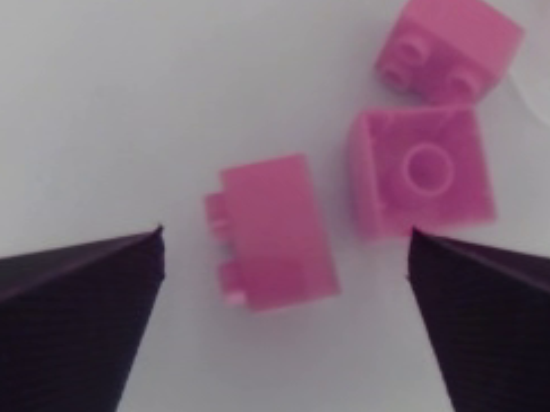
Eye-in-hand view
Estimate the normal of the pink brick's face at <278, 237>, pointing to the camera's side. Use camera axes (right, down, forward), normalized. [0.03, -0.17, -0.98]
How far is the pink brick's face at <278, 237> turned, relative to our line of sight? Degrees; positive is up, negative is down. 7
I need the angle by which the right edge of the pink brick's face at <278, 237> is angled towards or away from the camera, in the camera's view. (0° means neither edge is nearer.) 2 degrees away
